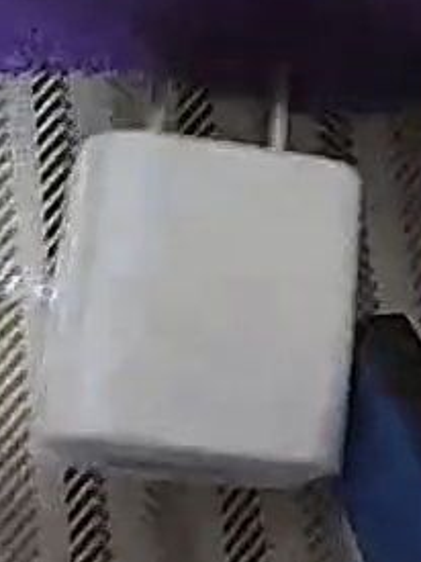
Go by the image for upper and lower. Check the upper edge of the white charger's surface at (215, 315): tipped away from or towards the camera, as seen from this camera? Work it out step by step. Normal (right, down, forward): (0.16, -0.19, -0.97)
Result: away
